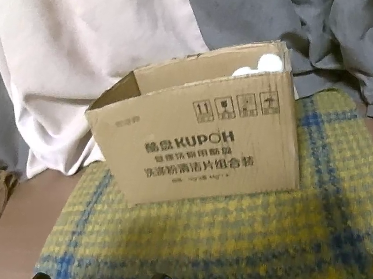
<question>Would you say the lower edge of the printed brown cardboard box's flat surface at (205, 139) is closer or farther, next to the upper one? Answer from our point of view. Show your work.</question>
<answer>Normal (right, down, forward): [-0.24, 0.55, -0.80]
Result: Farther.</answer>
